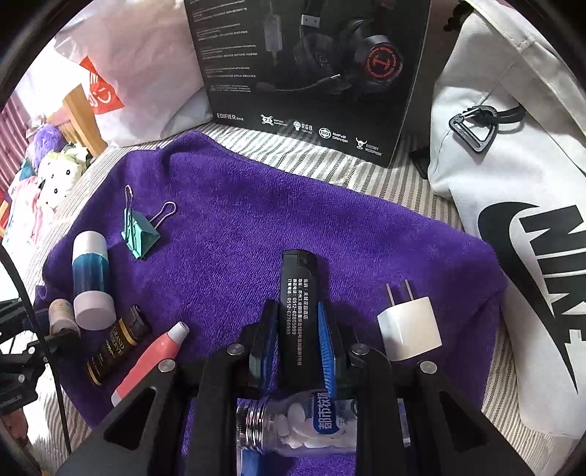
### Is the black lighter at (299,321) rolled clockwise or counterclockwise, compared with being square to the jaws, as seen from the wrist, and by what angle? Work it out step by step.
Ends: upper (298,249); lower (301,393)
Axis, lower to upper (right, down, forward): x=-0.01, y=-0.86, z=0.52
Fingers: x=0.02, y=-0.21, z=0.98
Result: 1 degree CCW.

